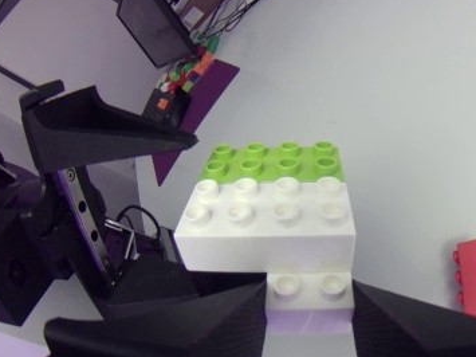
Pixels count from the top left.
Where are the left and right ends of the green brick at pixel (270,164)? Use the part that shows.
(199,168) and (342,161)

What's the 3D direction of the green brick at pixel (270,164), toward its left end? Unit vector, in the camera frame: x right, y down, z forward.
x=-0.99, y=0.05, z=0.12

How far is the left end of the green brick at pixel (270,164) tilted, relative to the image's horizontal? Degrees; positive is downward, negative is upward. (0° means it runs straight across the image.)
3

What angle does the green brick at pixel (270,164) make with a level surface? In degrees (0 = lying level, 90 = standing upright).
41°.

